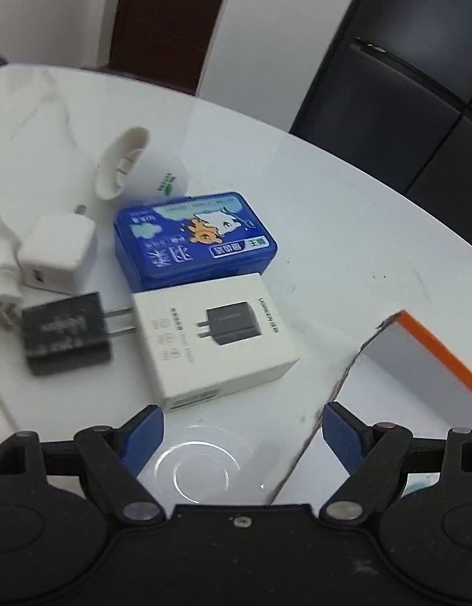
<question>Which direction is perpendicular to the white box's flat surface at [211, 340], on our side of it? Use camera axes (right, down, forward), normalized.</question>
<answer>[0.26, -0.55, -0.79]</answer>
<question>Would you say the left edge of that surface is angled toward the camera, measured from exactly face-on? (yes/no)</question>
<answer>Yes</answer>
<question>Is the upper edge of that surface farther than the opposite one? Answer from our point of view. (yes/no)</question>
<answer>Yes</answer>
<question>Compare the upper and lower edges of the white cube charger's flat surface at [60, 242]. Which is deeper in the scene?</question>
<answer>Upper</answer>
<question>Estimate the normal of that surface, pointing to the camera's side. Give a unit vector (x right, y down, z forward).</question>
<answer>[0.27, -0.56, -0.78]</answer>
